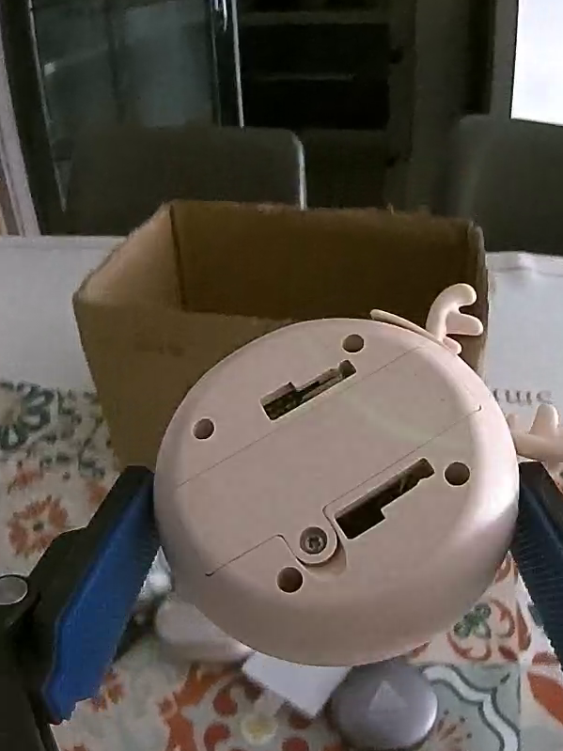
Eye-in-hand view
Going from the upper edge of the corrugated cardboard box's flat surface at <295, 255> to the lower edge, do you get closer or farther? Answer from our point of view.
Farther
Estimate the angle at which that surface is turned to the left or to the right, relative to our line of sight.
16 deg to the left
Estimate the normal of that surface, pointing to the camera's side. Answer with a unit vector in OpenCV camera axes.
(-0.27, 0.60, -0.75)
